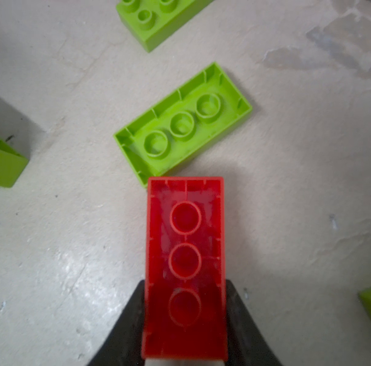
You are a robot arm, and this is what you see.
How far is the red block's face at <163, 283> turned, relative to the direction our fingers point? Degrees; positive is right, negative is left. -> -6
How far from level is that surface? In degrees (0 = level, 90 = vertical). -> 3°
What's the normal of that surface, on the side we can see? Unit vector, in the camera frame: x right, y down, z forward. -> [-0.06, -0.20, -0.98]
